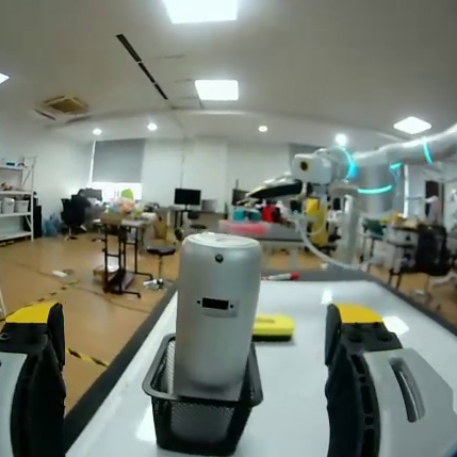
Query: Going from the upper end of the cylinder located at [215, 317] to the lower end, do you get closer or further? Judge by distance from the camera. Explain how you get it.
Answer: Ends: lower [206, 398]; upper [221, 234]
Axis, upper to lower (right, down, forward): x=-0.06, y=1.00, z=0.07
Result: Further.
